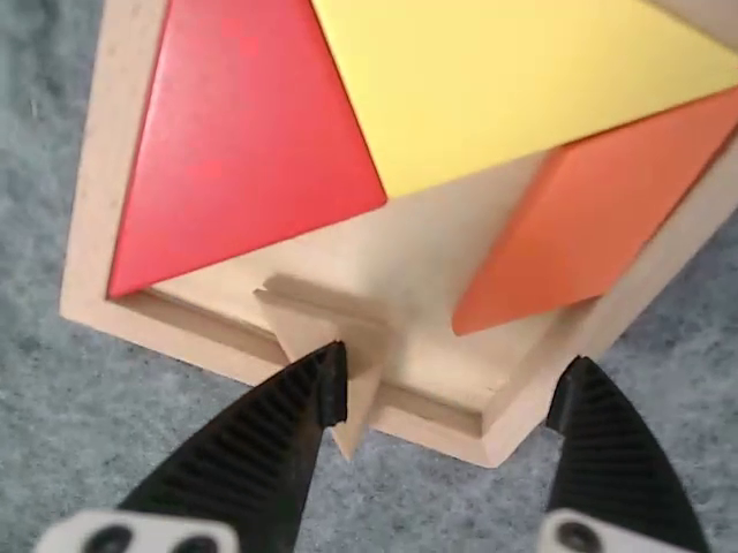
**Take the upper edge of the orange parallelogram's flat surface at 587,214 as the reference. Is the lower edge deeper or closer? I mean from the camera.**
deeper

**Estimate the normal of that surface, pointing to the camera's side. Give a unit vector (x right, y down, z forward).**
[-0.04, 0.52, -0.85]

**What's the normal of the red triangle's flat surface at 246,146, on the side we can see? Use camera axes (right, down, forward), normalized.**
[-0.05, 0.50, -0.86]

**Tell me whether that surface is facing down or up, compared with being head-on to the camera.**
down

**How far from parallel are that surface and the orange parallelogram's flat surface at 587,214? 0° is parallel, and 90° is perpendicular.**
1 deg

